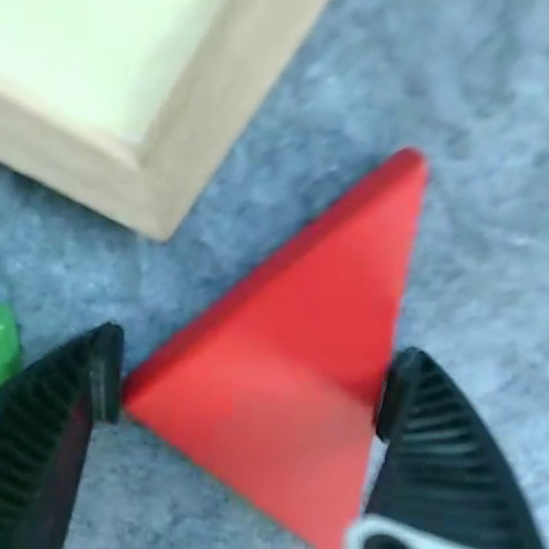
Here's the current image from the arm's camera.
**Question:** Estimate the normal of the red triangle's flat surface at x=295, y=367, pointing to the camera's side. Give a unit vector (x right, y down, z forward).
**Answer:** [0.17, 0.53, -0.83]

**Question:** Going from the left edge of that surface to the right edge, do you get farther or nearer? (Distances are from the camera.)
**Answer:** Farther.

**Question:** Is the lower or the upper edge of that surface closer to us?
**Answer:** Upper.

